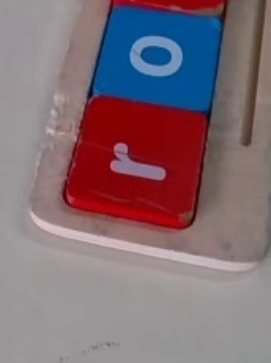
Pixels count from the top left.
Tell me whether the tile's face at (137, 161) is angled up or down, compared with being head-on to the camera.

up

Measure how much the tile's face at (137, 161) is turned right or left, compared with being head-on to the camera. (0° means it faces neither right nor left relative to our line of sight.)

right by 4°

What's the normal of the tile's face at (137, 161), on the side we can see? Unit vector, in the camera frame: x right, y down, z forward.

[0.07, -0.42, -0.91]

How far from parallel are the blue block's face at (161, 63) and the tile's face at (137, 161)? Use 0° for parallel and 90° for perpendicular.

1°

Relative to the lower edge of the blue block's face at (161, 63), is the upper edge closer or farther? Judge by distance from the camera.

farther

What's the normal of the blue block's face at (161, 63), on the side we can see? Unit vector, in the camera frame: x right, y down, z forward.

[0.06, -0.43, -0.90]

